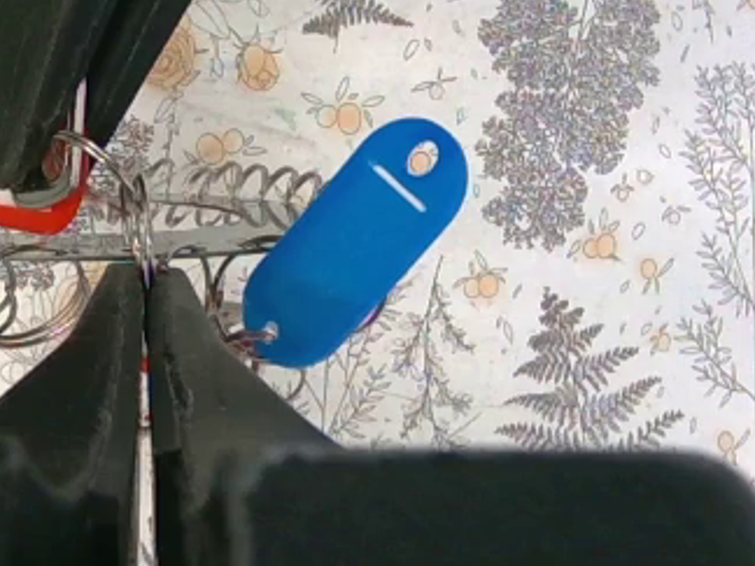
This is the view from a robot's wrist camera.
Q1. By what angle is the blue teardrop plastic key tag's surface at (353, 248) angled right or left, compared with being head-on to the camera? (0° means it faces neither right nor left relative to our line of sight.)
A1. 4 degrees left.

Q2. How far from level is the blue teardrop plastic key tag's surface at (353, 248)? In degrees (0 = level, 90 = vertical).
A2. 28 degrees.

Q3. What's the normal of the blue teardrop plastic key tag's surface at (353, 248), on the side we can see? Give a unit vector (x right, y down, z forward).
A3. [-0.04, 0.01, -1.00]

